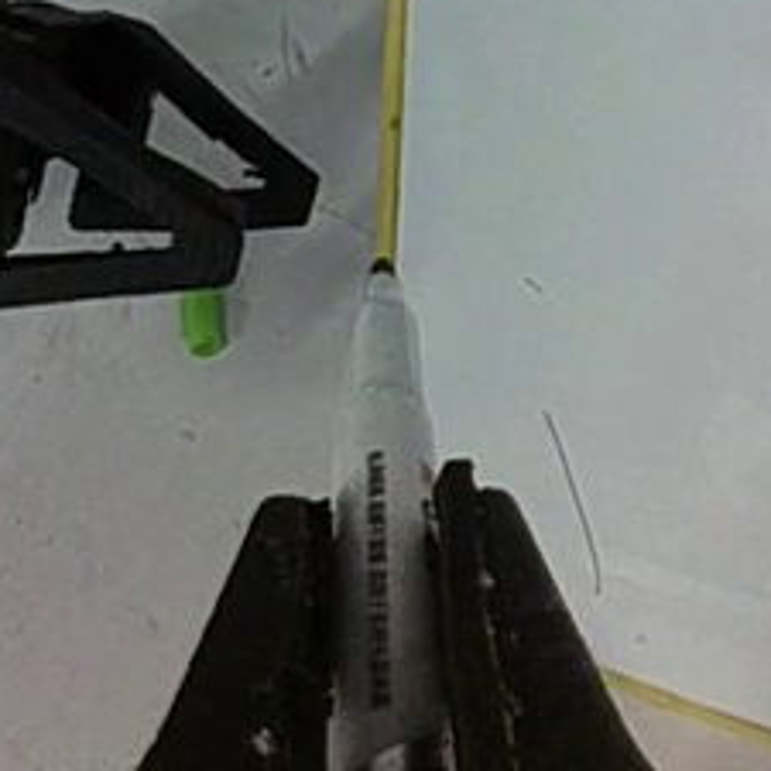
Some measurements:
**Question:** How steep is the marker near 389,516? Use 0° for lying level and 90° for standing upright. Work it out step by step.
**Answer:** Ends: upper 392,262; lower 385,770
Axis, lower to upper (right, down, forward): [0.01, -0.55, 0.84]
Up: [-0.26, -0.42, -0.87]
Result: 30 degrees

